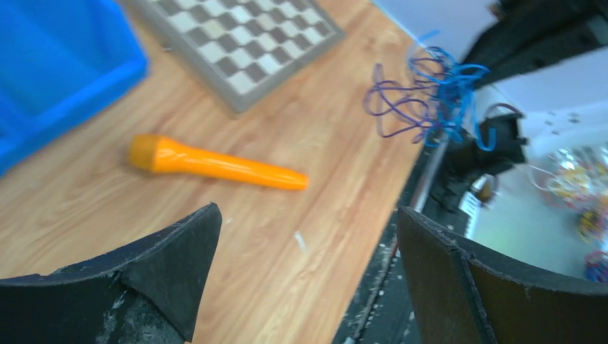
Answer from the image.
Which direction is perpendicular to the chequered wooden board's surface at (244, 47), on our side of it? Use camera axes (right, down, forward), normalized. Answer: [0.38, -0.32, -0.87]
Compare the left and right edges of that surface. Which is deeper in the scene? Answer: right
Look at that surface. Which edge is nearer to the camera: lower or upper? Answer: lower
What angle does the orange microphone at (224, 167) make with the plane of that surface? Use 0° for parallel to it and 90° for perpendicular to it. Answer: 5 degrees
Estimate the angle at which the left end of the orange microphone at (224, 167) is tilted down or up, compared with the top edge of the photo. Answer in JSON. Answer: {"direction": "up", "degrees": 11}
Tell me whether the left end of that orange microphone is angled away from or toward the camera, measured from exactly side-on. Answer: toward
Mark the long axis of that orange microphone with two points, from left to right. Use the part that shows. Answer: (130, 148) and (307, 183)
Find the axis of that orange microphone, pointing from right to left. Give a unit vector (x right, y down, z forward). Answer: [-0.89, -0.19, -0.42]
